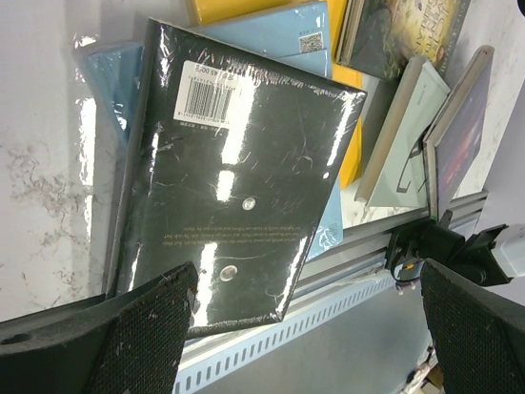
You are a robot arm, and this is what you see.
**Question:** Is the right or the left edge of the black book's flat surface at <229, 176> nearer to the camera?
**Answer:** the left edge

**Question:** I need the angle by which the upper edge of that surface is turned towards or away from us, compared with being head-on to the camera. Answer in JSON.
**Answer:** {"direction": "towards", "degrees": 26}

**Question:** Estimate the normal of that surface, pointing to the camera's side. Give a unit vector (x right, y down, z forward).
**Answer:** (0.48, 0.43, -0.76)

